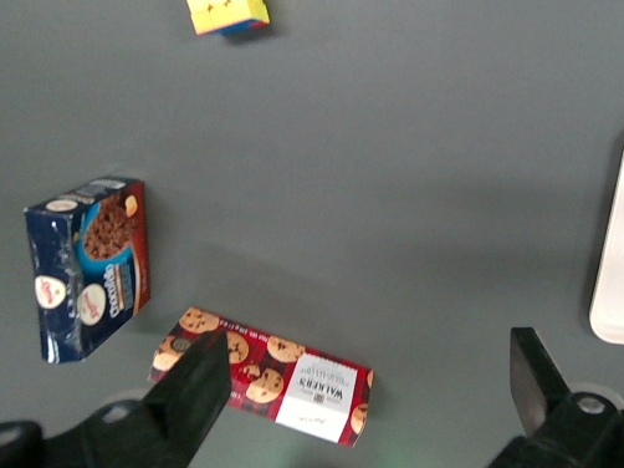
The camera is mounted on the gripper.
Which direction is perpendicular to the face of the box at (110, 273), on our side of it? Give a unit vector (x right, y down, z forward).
x=0.95, y=0.14, z=-0.29
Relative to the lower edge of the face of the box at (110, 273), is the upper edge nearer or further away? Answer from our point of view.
nearer
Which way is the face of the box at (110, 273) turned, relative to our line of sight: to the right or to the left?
to the right
